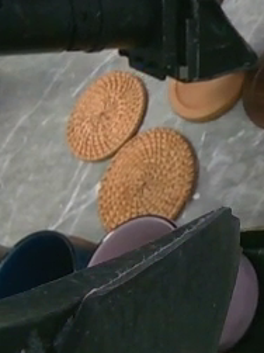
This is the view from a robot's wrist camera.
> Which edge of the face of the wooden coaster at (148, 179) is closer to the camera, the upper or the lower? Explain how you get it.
Normal (right, down, forward): x=-0.71, y=-0.32, z=-0.63
Result: The lower edge.
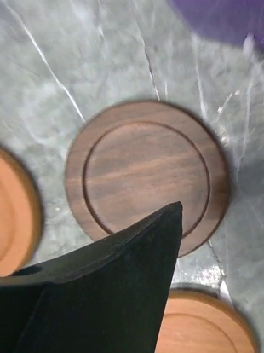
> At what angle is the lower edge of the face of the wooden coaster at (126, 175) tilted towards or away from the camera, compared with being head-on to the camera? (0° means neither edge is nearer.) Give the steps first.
Normal (right, down, forward): x=-0.28, y=0.08, z=-0.96
Result: Away from the camera by 5 degrees.
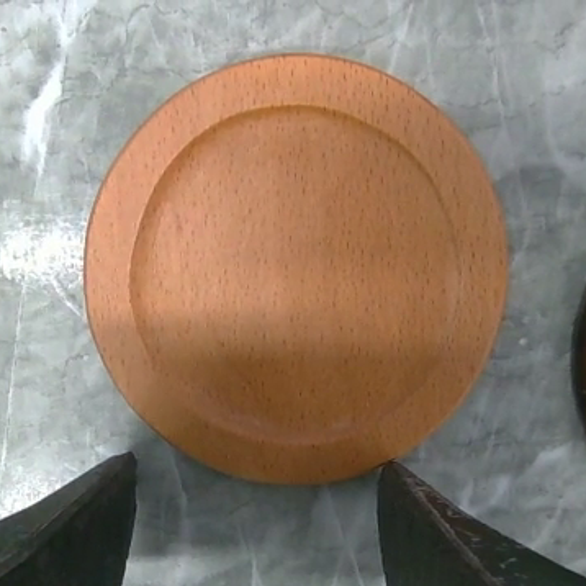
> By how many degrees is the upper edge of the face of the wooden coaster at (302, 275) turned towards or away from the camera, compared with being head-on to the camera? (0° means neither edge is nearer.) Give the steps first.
Normal (right, down, forward): x=0.00, y=0.08, z=-1.00
Result: Towards the camera by 3 degrees.
